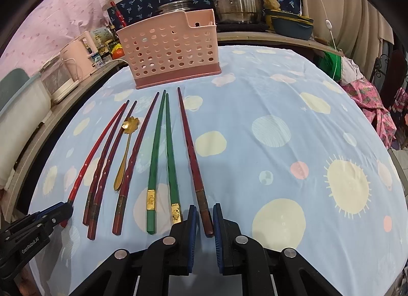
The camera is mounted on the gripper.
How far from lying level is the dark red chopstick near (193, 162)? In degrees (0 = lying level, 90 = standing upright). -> 0 deg.
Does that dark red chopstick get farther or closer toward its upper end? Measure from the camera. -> Farther.
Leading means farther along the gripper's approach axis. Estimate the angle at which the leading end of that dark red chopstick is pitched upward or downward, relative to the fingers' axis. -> Upward by 40 deg.
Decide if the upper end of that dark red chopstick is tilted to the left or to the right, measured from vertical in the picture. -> To the left.
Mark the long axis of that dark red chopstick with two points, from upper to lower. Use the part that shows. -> (178, 87) and (211, 237)
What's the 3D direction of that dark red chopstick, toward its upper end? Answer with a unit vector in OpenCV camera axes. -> (-0.21, -0.71, 0.67)
